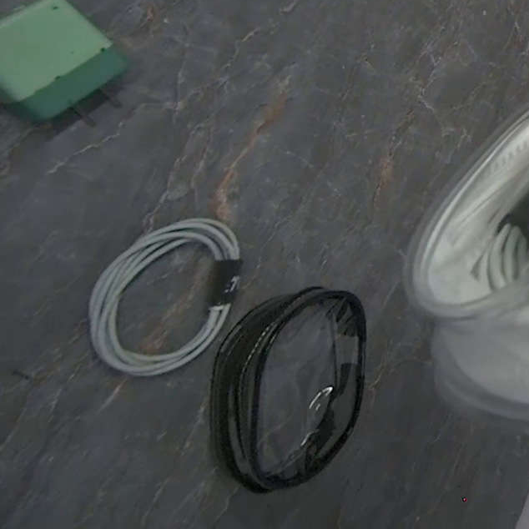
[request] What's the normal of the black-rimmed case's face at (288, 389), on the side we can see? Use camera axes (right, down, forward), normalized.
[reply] [0.53, 0.14, -0.84]
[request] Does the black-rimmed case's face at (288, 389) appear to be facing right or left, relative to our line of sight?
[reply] Right.
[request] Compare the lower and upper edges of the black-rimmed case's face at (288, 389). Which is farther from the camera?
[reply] The lower edge.
